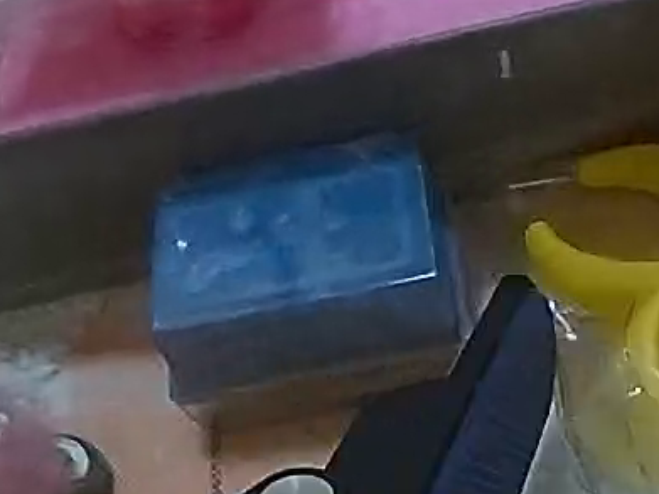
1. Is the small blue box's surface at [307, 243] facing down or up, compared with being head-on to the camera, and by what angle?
37° up
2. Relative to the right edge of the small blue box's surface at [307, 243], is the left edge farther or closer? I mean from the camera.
Farther
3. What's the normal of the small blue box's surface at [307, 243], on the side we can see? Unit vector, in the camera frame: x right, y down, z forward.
(-0.26, -0.57, -0.77)
